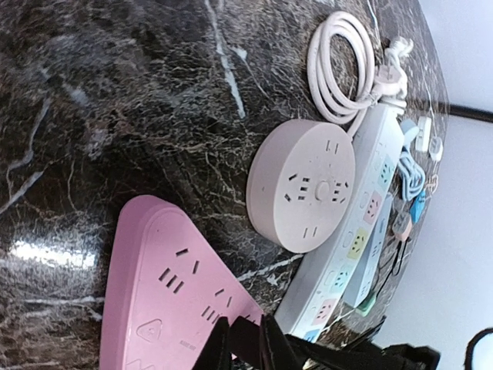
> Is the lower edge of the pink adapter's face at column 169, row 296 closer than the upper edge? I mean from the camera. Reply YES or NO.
NO
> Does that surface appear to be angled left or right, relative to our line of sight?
Right
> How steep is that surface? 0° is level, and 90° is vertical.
10°
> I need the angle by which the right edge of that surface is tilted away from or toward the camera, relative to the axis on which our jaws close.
Away by 46°
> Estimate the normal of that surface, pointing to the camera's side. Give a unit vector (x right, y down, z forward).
(0.73, 0.14, -0.67)
